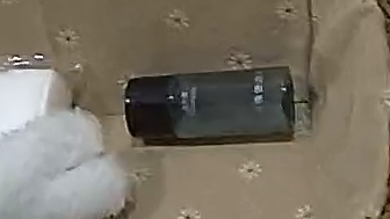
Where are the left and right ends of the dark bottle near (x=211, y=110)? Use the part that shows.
(x=124, y=115) and (x=297, y=102)
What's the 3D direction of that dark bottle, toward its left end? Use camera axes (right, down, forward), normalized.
(-0.97, 0.07, 0.23)
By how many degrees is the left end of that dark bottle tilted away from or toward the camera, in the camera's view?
12 deg away
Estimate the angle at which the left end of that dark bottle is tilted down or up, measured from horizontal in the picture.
4 deg down
